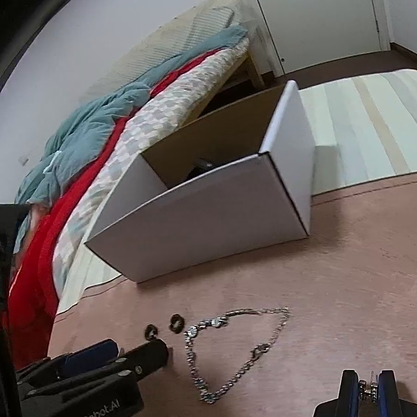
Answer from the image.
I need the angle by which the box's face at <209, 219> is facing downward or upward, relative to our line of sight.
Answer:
48 degrees downward
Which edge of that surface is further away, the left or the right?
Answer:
the left edge
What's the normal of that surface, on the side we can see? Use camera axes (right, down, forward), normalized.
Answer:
x=-0.23, y=0.70, z=-0.67
